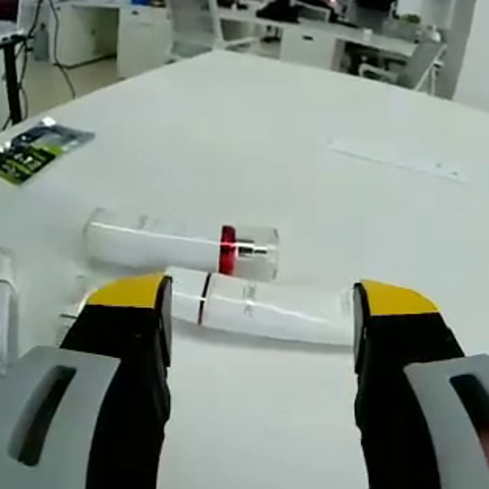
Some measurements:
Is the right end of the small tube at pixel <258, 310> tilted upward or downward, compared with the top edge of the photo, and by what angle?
Downward by 10°.
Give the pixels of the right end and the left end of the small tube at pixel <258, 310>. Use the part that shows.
<356, 322> and <161, 289>
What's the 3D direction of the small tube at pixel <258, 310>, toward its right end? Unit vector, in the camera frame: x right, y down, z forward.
(0.98, 0.21, 0.06)
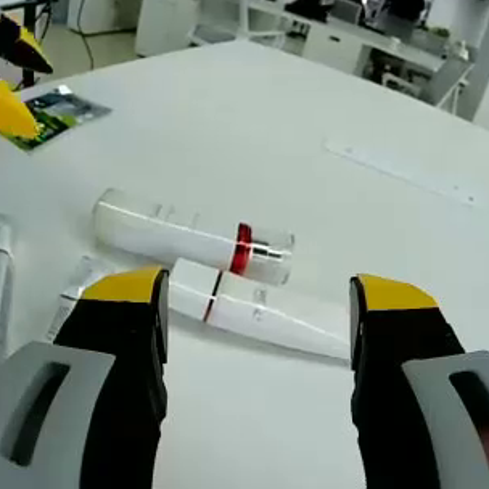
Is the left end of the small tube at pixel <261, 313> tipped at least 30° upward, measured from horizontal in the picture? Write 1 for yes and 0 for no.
0
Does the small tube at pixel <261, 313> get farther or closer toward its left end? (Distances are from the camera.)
Closer.
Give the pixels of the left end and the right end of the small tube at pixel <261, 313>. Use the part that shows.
<168, 278> and <357, 338>
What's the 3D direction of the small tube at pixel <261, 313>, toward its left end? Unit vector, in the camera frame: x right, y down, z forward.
(-0.93, -0.35, -0.07)
